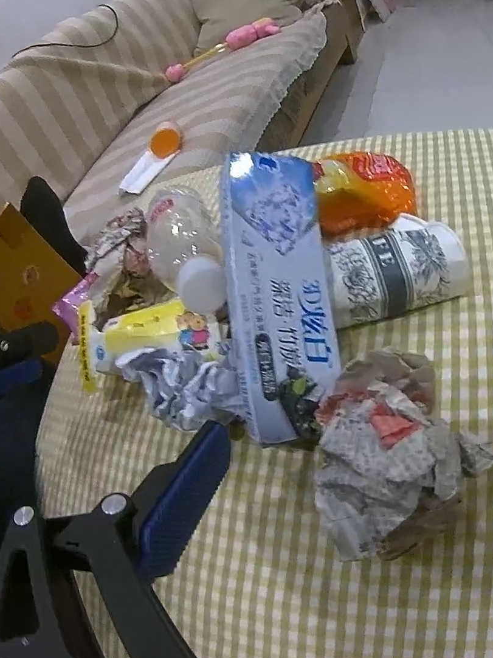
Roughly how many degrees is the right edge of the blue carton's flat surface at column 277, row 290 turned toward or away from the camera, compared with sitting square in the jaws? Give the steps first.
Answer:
Normal (right, down, forward): [0.09, -0.16, -0.98]
Line between the fingertips: [0.94, 0.01, -0.35]
Result: Away from the camera by 25 degrees.
